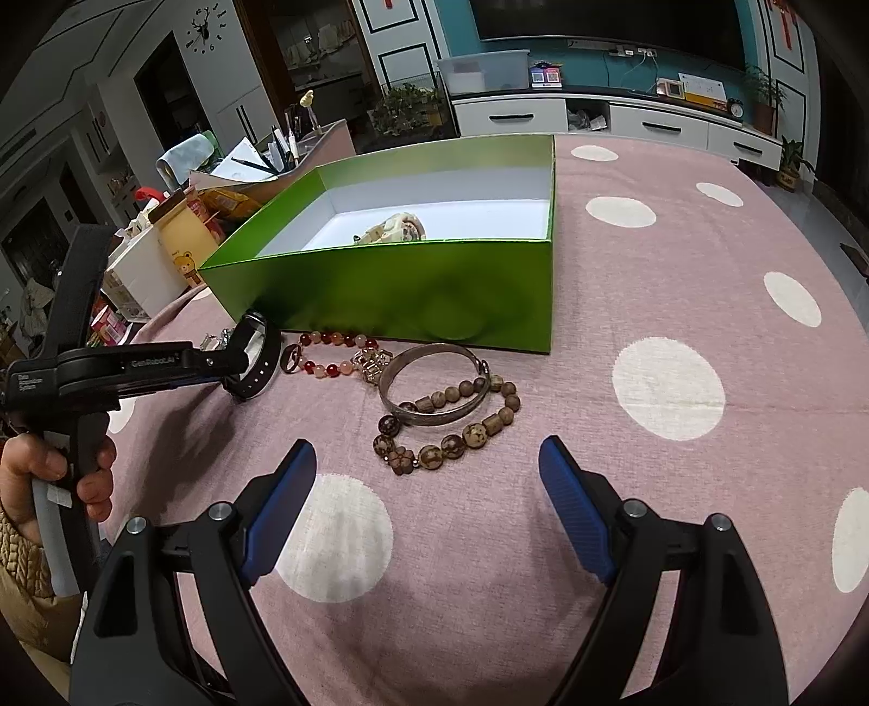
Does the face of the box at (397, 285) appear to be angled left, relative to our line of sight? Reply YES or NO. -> YES
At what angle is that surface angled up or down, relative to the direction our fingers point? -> 39° down.
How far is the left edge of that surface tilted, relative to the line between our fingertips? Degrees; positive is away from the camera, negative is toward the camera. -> 17
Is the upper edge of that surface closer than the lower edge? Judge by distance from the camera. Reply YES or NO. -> YES
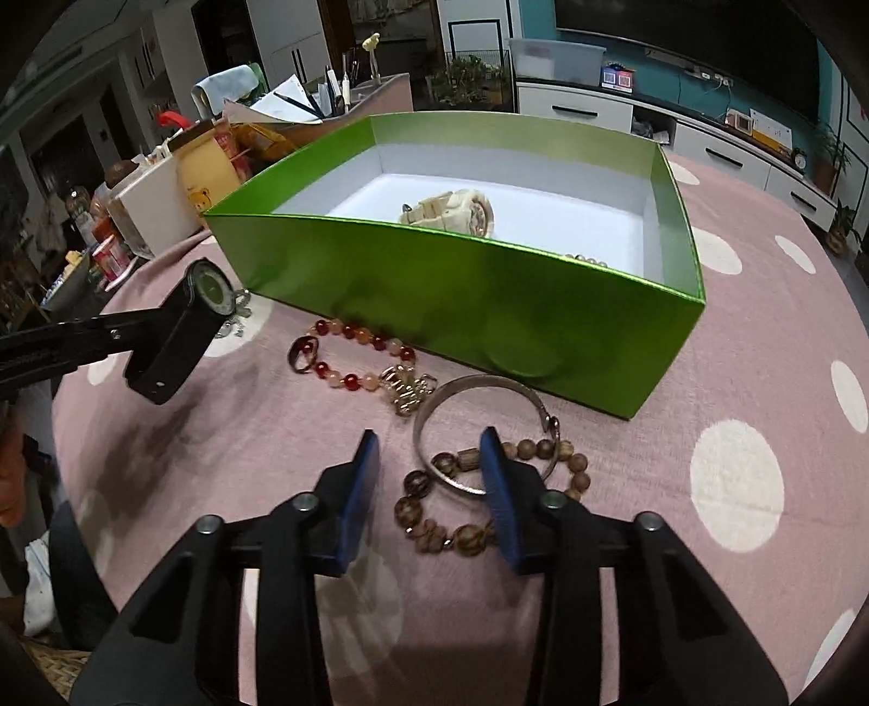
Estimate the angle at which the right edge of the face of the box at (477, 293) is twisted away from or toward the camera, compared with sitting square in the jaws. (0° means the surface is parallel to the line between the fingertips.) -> 28° toward the camera.
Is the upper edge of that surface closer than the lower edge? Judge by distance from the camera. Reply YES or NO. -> YES
